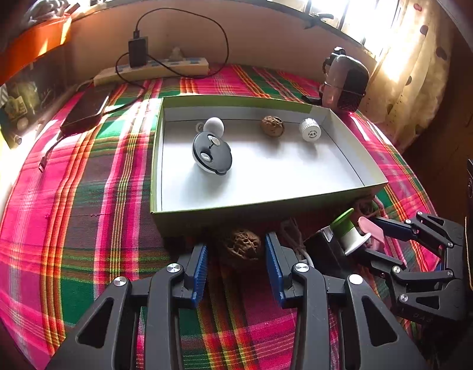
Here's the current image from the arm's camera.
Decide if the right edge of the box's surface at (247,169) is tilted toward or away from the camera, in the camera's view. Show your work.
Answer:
Normal (right, down, forward): [0.18, -0.59, -0.78]
Result: away
